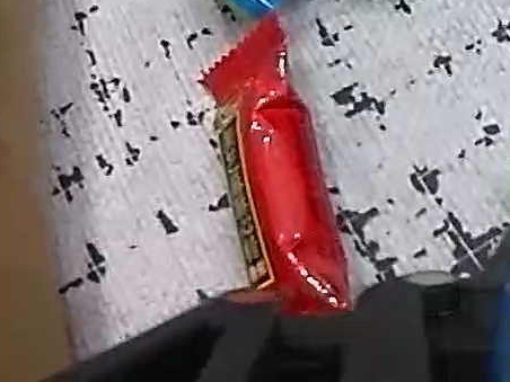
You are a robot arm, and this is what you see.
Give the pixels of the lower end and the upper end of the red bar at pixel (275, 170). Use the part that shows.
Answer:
(321, 316) and (237, 23)
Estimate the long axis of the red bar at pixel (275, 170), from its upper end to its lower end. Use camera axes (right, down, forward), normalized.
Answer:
x=0.25, y=0.91, z=-0.34
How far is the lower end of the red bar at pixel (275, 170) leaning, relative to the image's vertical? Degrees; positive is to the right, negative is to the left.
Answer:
16
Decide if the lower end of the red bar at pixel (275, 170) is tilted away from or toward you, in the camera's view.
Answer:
toward
